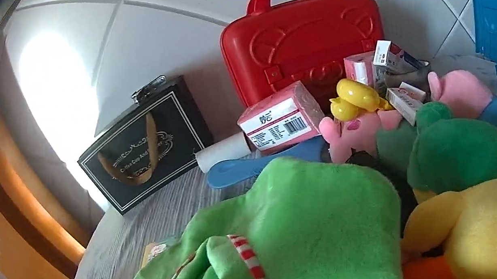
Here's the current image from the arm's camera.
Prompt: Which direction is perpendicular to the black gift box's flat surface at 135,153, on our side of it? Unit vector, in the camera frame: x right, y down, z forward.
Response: [0.17, 0.39, -0.91]

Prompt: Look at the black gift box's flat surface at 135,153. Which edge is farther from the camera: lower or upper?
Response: lower

